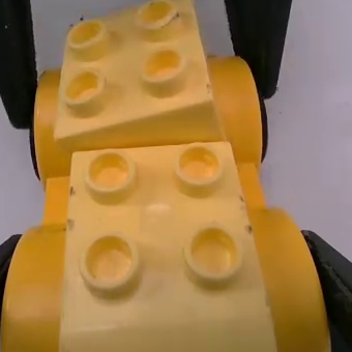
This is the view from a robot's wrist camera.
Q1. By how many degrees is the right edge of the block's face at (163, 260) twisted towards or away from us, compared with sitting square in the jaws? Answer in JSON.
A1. {"direction": "towards", "degrees": 1}

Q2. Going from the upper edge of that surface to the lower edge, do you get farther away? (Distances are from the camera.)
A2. no

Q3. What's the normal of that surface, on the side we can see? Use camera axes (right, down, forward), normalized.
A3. [0.01, -0.49, -0.87]

